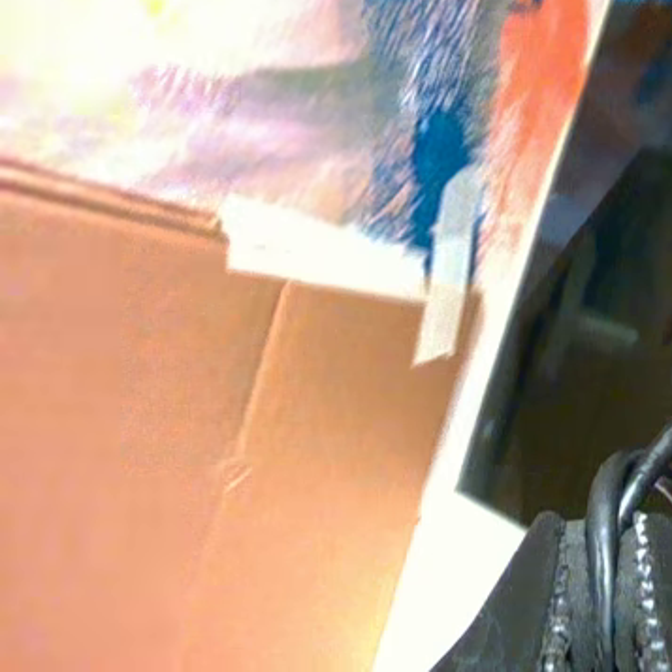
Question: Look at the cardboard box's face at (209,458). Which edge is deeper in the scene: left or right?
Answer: the right edge

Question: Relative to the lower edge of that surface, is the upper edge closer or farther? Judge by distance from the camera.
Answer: closer

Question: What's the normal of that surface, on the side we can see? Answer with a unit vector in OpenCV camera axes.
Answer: x=0.56, y=0.25, z=-0.79

